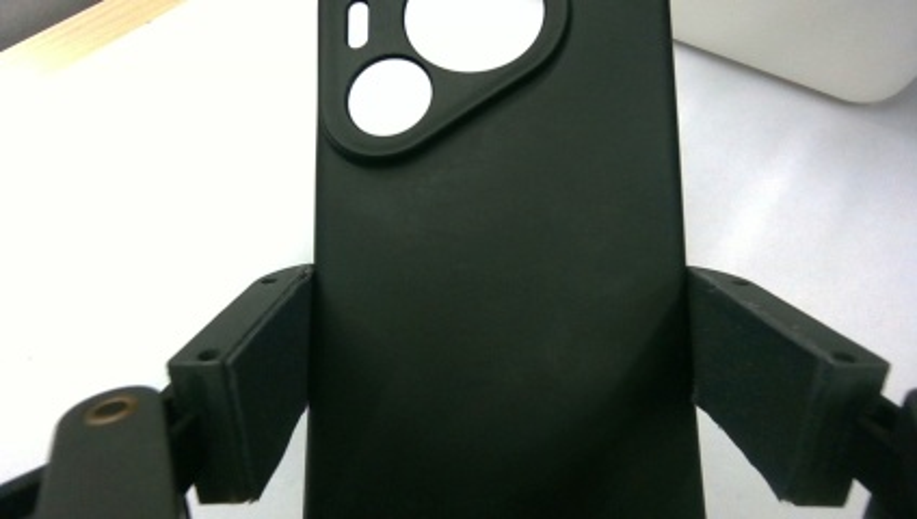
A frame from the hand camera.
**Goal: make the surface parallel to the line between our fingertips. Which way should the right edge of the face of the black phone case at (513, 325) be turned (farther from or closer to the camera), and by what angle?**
turn it 4° farther from the camera

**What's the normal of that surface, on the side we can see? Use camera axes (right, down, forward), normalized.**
[-0.08, -0.05, -1.00]

